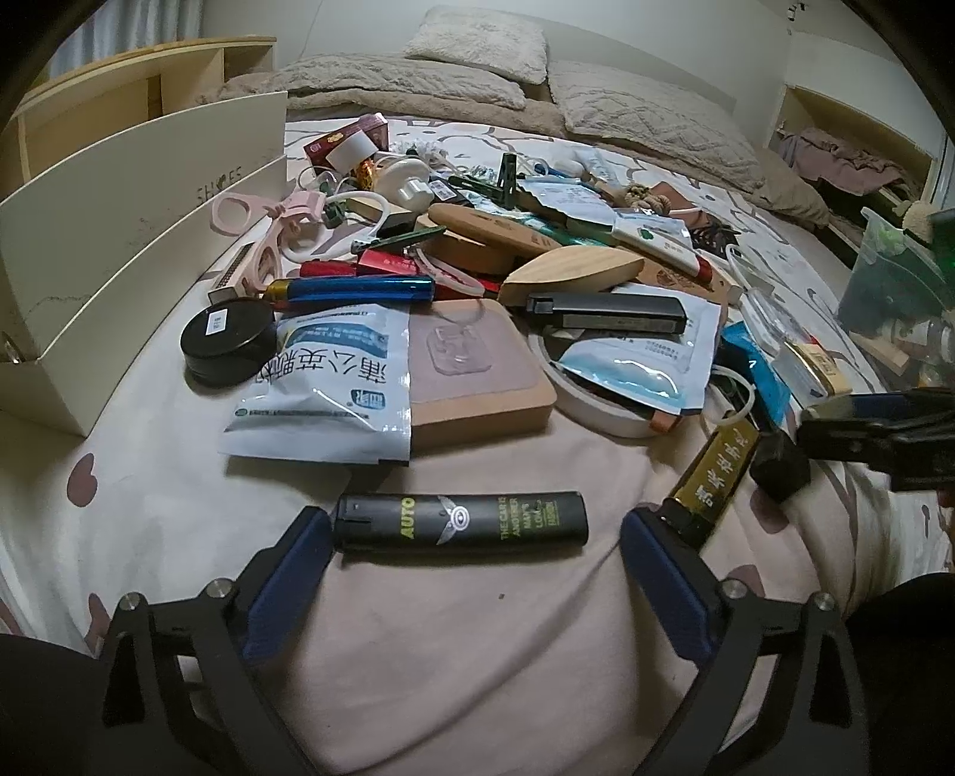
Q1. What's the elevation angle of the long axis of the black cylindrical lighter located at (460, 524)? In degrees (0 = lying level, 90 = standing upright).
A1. 1 degree

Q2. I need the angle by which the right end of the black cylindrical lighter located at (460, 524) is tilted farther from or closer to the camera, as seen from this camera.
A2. farther from the camera by 5 degrees

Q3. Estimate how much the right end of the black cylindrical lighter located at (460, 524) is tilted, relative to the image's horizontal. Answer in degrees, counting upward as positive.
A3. 1

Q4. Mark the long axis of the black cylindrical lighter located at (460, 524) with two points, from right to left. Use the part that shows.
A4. (587, 518) and (334, 520)

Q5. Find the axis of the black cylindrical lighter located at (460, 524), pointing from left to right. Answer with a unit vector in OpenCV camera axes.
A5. (0.99, 0.03, 0.12)

